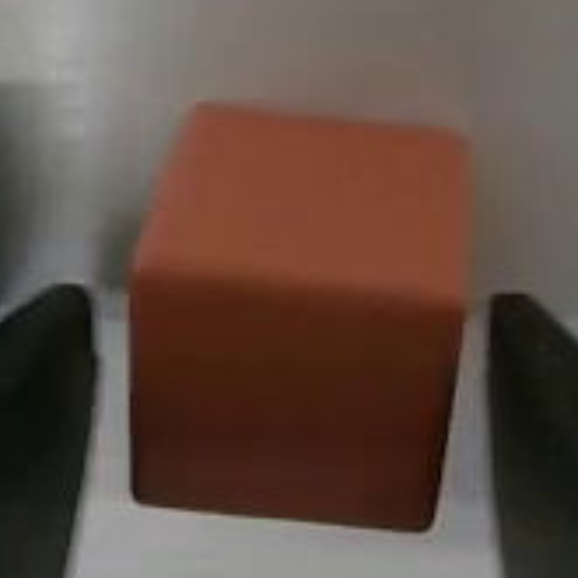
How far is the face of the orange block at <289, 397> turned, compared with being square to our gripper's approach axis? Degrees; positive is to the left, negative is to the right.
6
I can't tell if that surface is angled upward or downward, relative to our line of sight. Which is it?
down
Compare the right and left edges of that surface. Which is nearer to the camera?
right
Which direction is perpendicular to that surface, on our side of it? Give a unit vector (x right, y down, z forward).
(-0.13, 0.55, -0.82)
